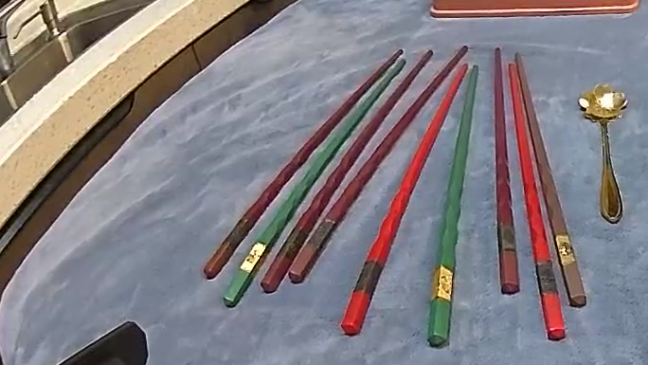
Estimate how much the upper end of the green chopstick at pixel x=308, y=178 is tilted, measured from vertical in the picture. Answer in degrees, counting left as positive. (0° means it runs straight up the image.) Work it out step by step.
Ends: upper x=403, y=60; lower x=224, y=304
Result: -36
